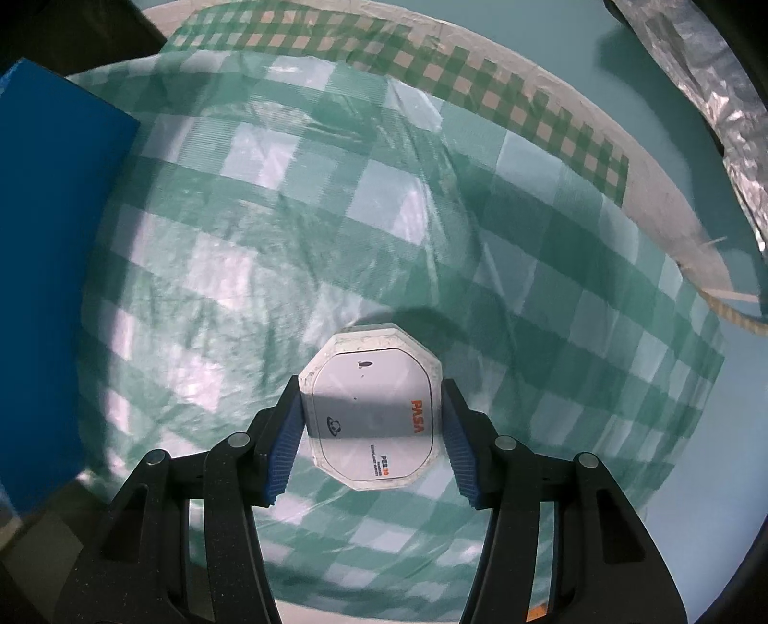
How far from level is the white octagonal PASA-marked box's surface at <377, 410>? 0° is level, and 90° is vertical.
10°
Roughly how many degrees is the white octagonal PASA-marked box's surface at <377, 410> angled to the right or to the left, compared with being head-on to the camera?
0°
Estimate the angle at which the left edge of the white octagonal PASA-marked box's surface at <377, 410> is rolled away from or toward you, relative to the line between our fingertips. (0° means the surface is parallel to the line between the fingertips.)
away by 2°
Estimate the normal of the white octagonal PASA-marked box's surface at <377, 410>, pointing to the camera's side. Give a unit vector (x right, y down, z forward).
x=0.01, y=-0.04, z=-1.00
